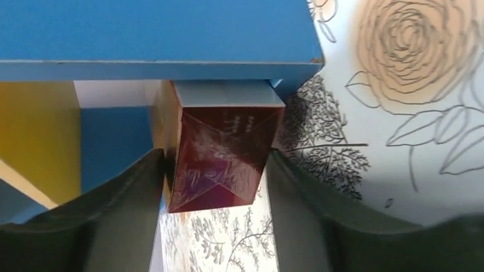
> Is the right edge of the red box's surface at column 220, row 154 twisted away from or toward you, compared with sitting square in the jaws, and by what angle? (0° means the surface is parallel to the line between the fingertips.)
away by 14 deg
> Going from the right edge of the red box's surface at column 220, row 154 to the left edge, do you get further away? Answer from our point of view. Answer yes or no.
no
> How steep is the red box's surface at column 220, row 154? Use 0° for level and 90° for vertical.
88 deg
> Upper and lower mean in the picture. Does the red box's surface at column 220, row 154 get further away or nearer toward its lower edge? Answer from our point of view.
further away
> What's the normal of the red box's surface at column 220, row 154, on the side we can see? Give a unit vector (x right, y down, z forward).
[0.28, 0.64, -0.71]
